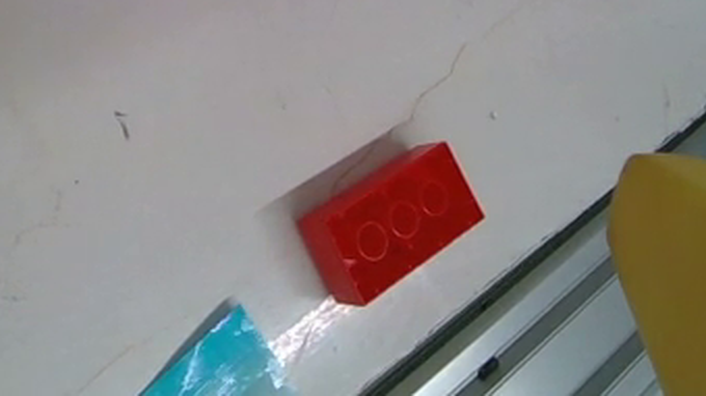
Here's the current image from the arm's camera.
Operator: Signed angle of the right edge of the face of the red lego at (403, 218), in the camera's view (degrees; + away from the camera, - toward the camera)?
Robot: 32
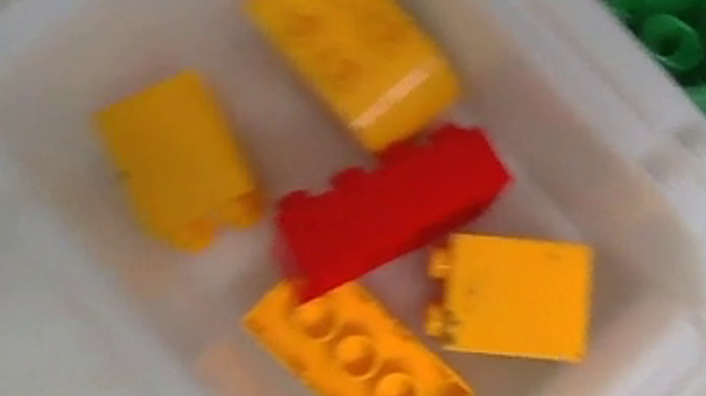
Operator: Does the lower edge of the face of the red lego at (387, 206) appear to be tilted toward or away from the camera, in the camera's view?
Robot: Toward the camera
